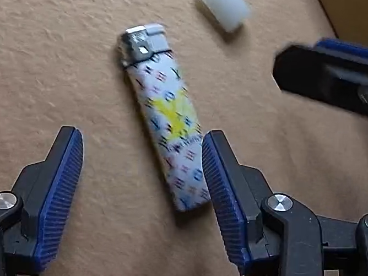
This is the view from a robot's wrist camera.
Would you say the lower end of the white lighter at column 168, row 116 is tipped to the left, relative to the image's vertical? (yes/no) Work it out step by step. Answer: Ends: lower column 197, row 207; upper column 138, row 25
Result: no
